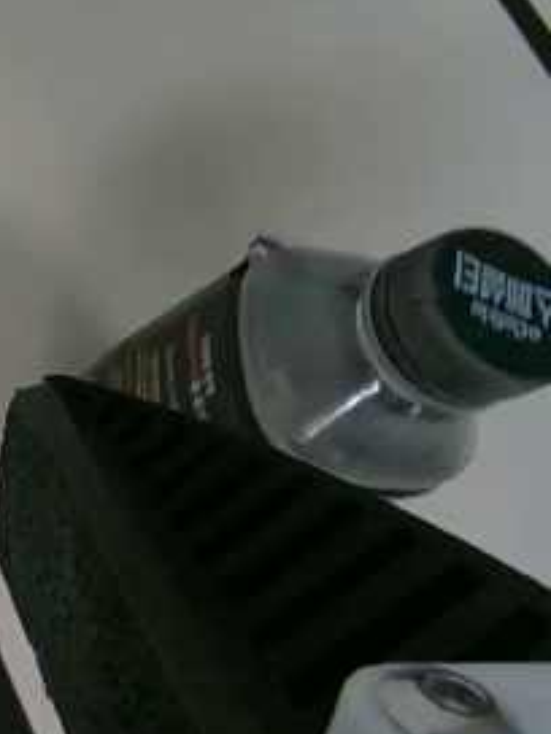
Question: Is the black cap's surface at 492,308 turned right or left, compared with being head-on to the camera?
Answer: Right.

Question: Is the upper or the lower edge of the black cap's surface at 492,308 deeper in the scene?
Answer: The upper edge.

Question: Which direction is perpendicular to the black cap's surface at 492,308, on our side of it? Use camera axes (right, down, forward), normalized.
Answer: (0.58, -0.28, -0.76)

